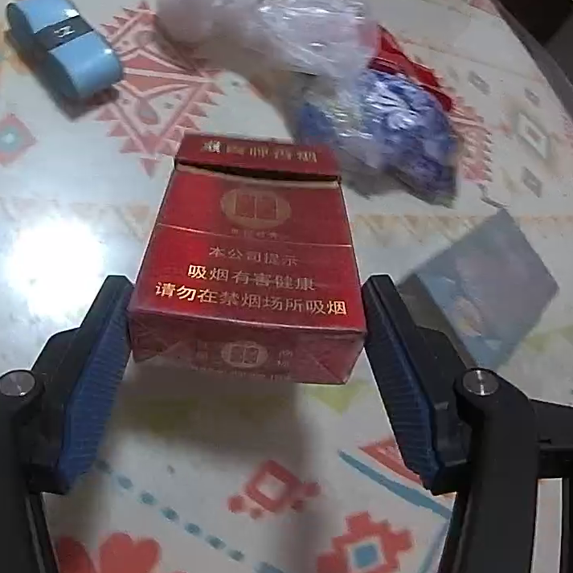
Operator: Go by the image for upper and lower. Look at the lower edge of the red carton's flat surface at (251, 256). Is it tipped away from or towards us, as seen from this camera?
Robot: Towards
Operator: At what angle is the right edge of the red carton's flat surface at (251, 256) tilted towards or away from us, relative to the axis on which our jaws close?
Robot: 5° away
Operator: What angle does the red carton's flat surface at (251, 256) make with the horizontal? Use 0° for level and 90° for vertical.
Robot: 22°
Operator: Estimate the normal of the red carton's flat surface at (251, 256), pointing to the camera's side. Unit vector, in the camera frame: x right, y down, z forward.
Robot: x=0.14, y=-0.65, z=-0.74
